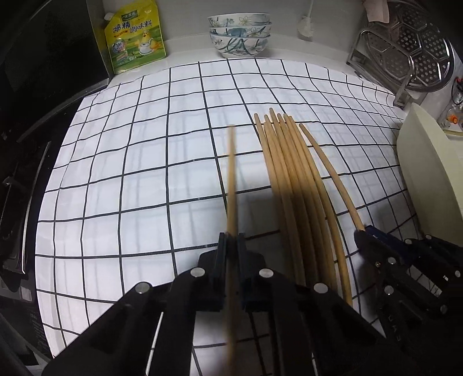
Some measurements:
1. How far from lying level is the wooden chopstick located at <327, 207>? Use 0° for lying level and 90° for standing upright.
0 degrees
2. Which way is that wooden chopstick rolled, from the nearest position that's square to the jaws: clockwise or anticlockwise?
anticlockwise
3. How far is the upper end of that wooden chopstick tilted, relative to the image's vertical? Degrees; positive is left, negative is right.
18
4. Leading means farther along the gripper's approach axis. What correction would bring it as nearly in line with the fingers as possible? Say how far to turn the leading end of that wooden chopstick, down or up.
turn it down by 49 degrees
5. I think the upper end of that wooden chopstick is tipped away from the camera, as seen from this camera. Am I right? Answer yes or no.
yes
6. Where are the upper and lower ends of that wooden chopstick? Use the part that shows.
<286, 113> and <348, 306>
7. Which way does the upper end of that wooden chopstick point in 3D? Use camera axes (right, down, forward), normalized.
(-0.14, -0.88, 0.46)
